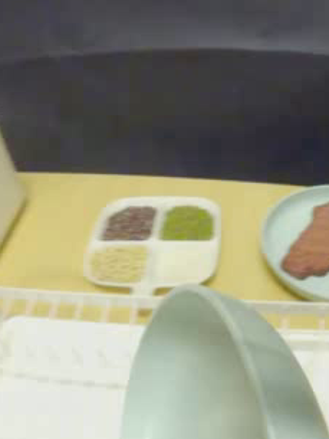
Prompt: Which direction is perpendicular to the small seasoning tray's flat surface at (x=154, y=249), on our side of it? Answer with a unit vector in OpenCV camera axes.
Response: [-0.06, -0.78, -0.62]

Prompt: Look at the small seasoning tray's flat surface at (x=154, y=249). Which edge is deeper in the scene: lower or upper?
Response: upper

